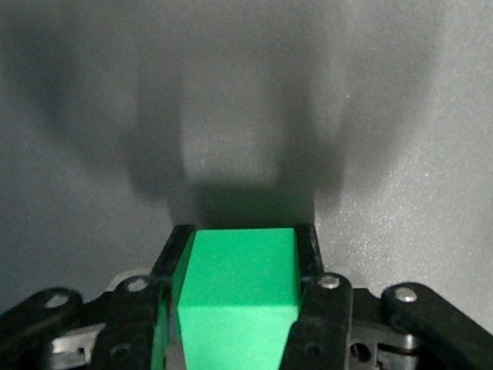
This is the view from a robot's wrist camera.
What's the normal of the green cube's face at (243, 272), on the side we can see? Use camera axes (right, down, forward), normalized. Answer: (-0.06, -0.81, -0.58)
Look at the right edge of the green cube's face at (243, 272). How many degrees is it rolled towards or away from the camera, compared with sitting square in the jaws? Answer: Towards by 1 deg
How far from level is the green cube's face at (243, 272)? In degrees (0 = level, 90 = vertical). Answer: 83 deg
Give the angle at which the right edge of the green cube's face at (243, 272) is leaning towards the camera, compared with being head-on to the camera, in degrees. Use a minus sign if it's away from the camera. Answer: 5
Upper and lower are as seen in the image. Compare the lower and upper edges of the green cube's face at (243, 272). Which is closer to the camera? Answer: Lower
